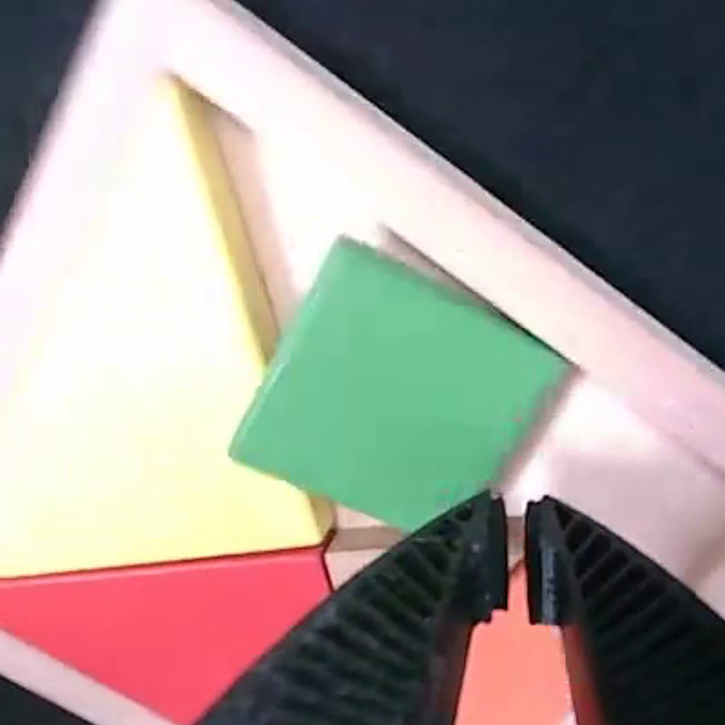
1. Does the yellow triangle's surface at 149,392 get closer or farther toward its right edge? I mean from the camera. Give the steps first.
Normal (right, down, forward): (-0.26, 0.35, -0.90)
Result: Closer.
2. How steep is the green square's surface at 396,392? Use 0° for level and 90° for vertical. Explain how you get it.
Normal (right, down, forward): (-0.17, 0.38, -0.91)
Up: (-0.23, 0.34, -0.91)
Result: 4°.
